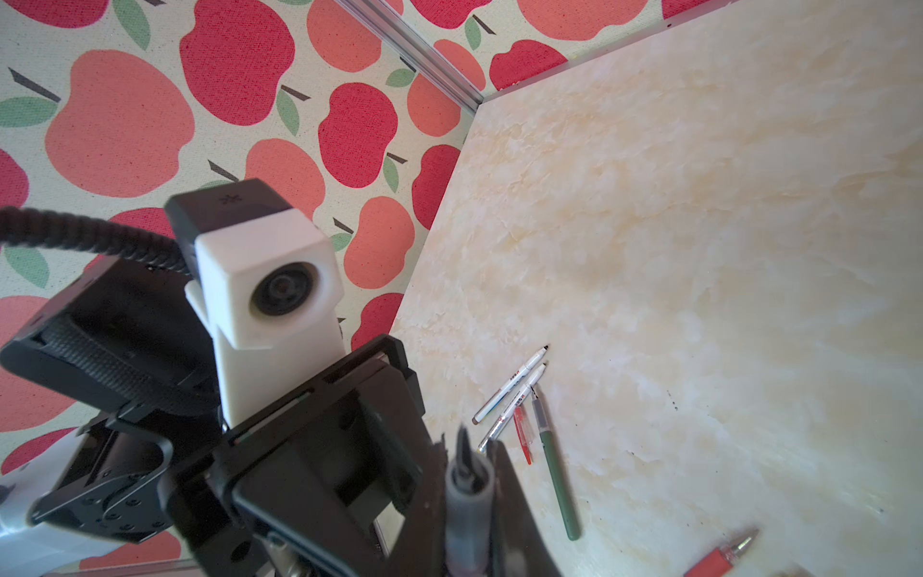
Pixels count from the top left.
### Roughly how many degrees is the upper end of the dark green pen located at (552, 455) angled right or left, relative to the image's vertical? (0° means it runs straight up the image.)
Left by 16°

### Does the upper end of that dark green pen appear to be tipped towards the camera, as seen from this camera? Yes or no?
No

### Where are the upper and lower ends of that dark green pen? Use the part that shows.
(532, 385) and (576, 540)

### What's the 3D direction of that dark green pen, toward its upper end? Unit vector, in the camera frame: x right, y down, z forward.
(-0.15, -0.77, 0.62)

